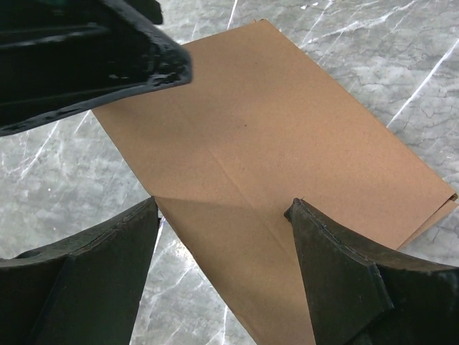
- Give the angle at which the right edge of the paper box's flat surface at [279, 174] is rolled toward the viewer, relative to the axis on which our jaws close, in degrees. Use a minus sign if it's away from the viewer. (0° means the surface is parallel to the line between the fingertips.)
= -8
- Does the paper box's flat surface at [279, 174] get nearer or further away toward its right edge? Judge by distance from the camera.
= Further away
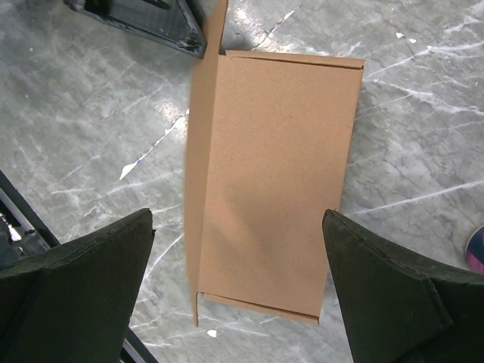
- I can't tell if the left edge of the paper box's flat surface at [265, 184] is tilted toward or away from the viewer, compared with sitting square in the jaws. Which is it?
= Away
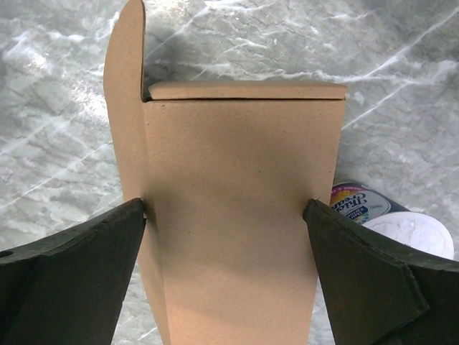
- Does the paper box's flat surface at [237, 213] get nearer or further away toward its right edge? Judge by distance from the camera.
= Further away
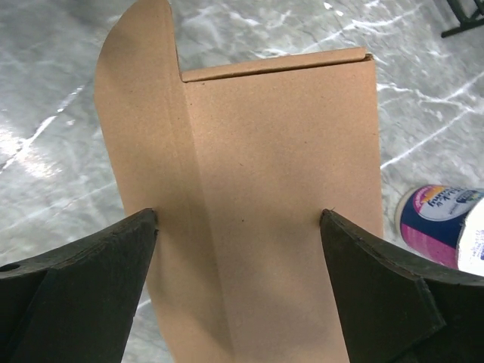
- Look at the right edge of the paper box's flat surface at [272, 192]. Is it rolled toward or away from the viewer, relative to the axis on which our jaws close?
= Away
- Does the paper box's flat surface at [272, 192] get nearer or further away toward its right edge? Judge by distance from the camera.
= Further away
